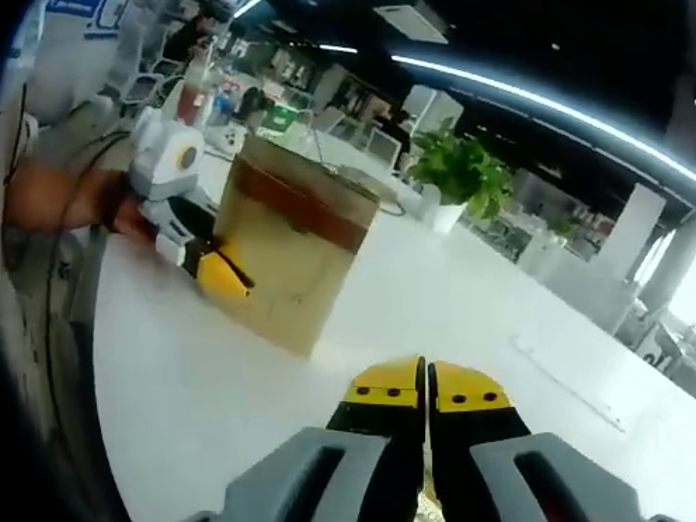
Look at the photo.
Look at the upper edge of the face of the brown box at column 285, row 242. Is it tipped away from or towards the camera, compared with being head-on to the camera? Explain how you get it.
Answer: Normal (right, down, forward): (-0.21, 0.41, -0.89)
Result: Towards
